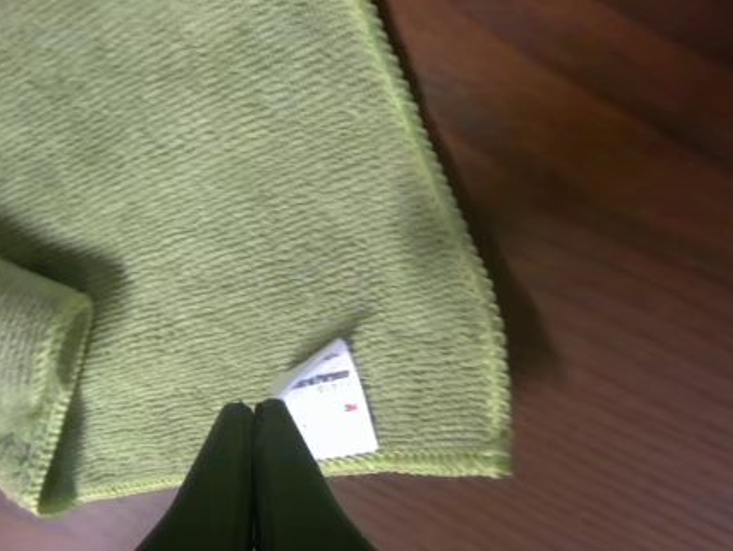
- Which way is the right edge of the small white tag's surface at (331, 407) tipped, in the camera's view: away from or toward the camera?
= toward
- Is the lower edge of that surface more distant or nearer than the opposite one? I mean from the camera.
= more distant
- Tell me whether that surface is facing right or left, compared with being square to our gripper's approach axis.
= left
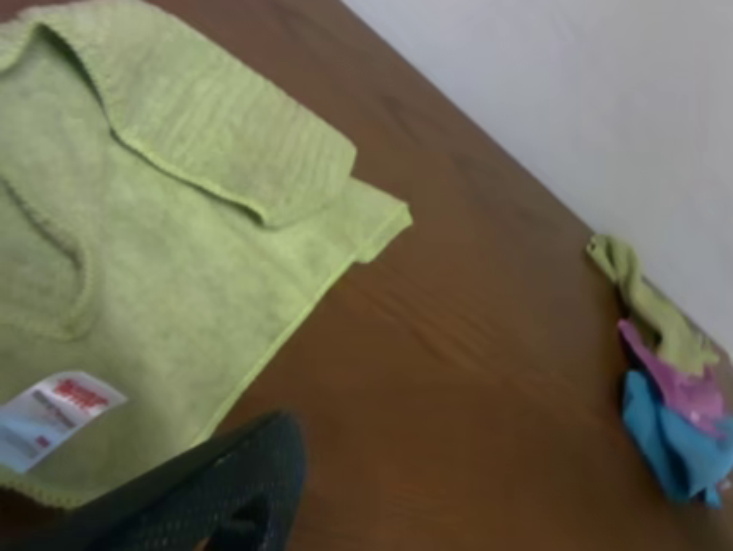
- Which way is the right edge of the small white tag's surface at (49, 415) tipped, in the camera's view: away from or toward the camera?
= away
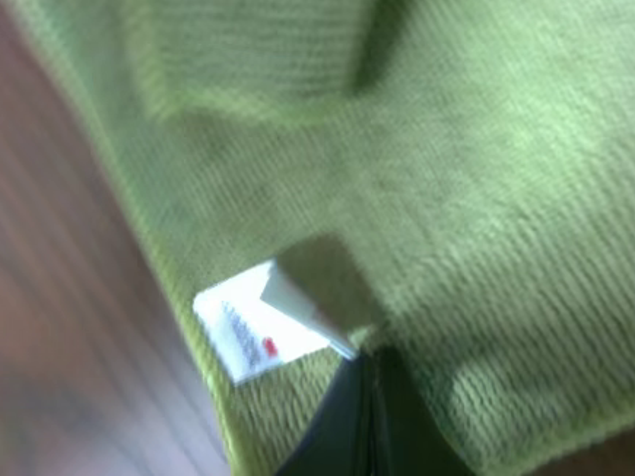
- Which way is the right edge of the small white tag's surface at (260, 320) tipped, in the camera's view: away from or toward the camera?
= toward
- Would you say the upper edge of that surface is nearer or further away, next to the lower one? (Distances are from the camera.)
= nearer
